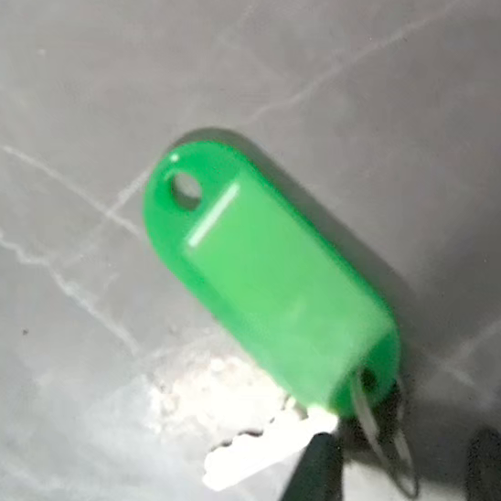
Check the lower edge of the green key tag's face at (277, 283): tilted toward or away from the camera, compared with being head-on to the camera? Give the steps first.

Normal (right, down, forward): (-0.42, 0.32, -0.85)
Result: away

